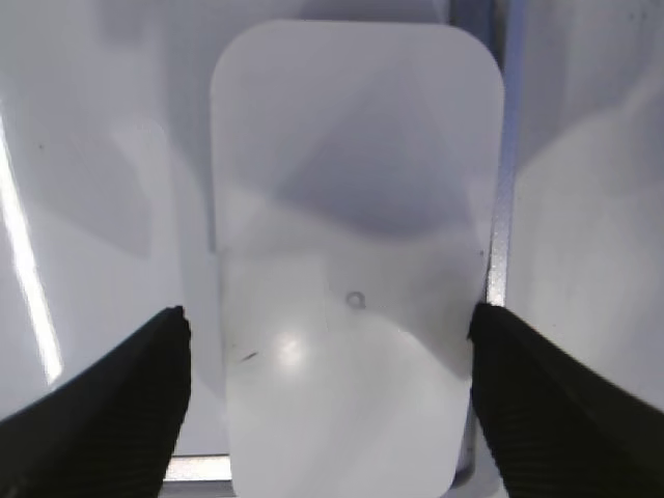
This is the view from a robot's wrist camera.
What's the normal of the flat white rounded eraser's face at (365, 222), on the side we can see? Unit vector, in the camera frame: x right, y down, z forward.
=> (0.01, 0.31, -0.95)
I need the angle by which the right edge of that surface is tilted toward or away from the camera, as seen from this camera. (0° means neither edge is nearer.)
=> away from the camera by 4 degrees
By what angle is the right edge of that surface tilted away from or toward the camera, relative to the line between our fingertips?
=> toward the camera by 1 degree
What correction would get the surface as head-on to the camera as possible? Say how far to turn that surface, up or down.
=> turn it up by 15 degrees
